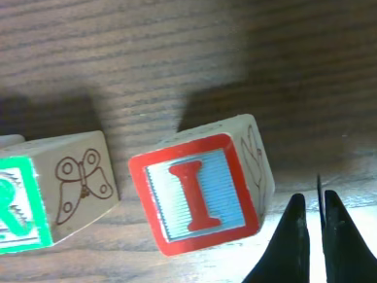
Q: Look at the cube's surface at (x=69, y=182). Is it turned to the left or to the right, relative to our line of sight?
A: Right.
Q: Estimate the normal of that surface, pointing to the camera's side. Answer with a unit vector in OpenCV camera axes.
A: [0.90, -0.11, -0.42]
